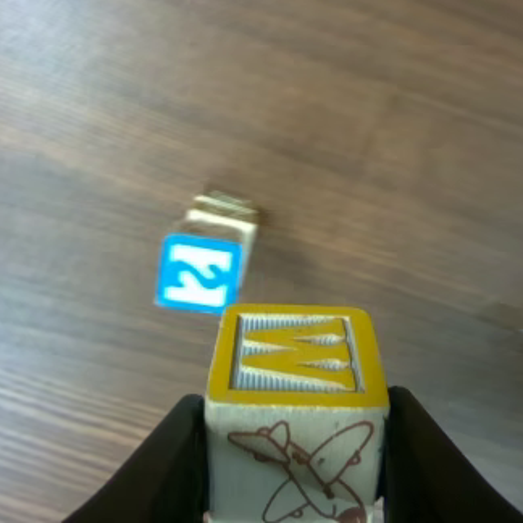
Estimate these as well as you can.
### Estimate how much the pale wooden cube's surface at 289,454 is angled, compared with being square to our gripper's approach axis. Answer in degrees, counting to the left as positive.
-1

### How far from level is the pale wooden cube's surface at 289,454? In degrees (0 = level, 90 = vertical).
6°

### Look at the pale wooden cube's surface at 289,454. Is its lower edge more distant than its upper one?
yes

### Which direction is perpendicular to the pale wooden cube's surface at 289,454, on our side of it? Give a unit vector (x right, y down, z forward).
x=-0.04, y=0.35, z=-0.93

